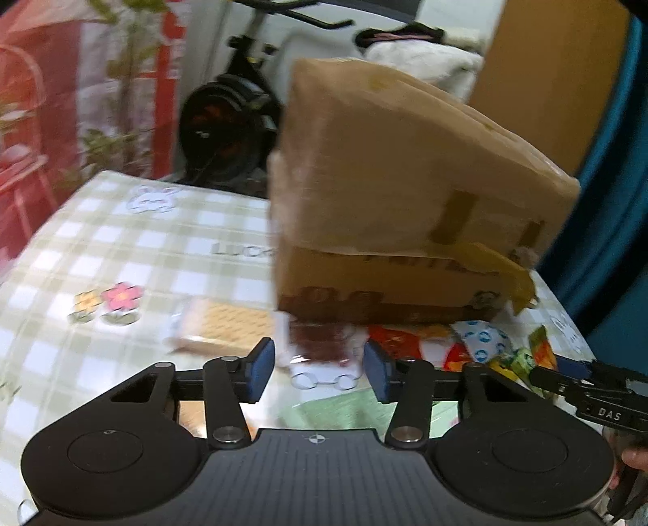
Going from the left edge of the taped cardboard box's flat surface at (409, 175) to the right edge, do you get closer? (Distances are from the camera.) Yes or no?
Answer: no
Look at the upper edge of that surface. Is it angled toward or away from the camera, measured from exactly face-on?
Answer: toward
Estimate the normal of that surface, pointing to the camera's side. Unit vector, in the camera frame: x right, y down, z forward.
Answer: [0.12, 0.65, -0.75]
